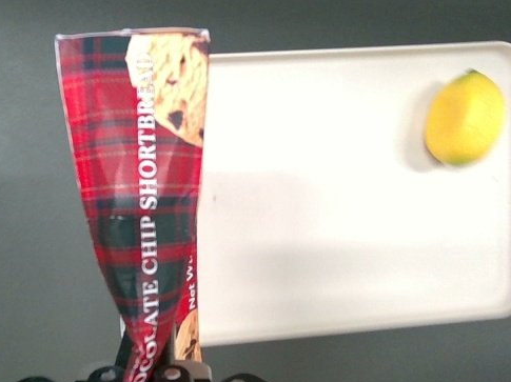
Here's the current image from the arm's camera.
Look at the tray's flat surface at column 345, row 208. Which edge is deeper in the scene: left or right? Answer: Right.
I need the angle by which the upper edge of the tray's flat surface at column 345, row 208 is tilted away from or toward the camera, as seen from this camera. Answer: Toward by 5°.
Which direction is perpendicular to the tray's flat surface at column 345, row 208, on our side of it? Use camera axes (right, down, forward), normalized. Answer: [0.26, 0.04, -0.97]
